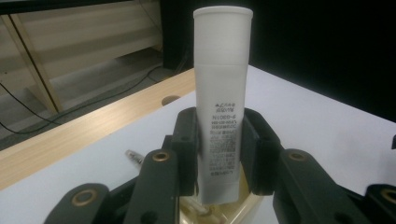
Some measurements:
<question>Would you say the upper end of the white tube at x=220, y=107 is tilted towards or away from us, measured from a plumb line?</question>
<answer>away</answer>
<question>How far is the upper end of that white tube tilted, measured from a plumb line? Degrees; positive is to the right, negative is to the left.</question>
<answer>-8</answer>
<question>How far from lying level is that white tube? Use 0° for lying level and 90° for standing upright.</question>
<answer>66 degrees</answer>
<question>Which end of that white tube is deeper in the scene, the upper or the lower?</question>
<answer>lower</answer>
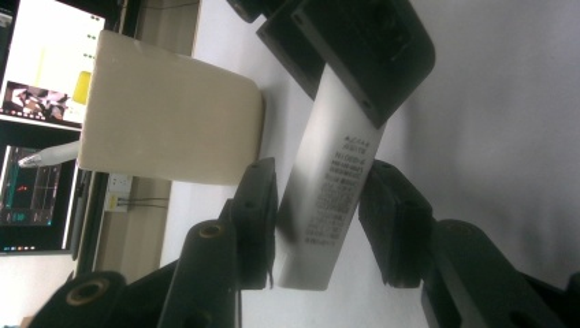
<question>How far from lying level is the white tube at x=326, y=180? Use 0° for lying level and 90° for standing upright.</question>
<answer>5 degrees</answer>
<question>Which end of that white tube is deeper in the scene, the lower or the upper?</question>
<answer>lower</answer>
